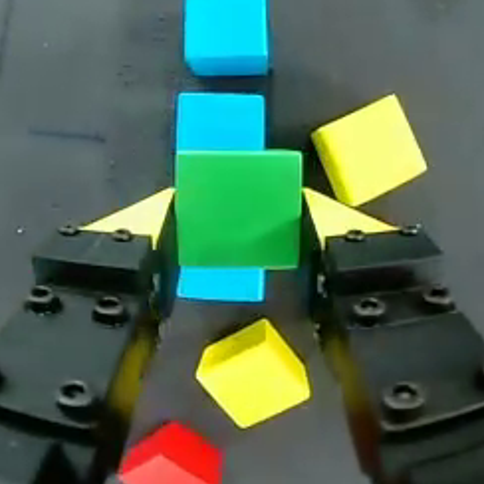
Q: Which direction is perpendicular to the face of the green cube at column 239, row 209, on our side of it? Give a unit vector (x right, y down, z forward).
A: (-0.03, 0.20, -0.98)
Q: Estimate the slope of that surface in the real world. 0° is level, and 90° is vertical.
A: 2°
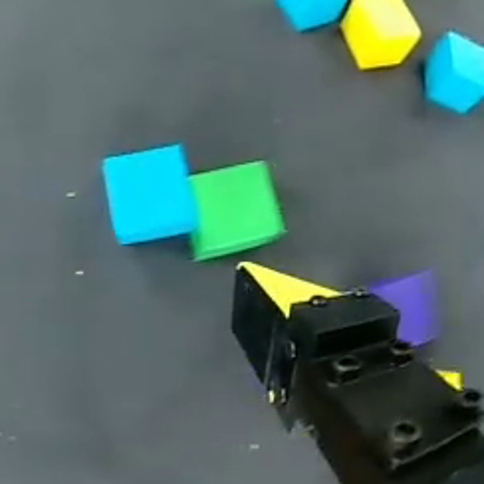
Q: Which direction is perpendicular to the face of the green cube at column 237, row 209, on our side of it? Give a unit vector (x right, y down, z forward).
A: (0.19, -0.12, -0.97)
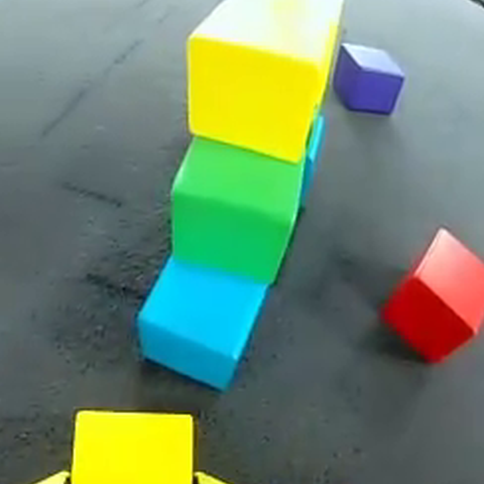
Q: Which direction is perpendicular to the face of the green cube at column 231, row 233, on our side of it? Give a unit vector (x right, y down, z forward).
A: (-0.19, 0.71, -0.68)
